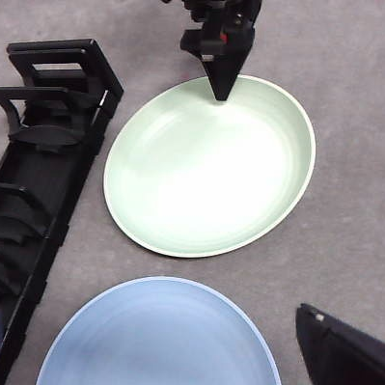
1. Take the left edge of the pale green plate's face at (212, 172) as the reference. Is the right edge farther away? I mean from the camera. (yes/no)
no
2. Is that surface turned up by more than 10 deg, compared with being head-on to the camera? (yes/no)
yes
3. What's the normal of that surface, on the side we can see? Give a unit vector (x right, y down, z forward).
x=-0.26, y=-0.47, z=-0.84
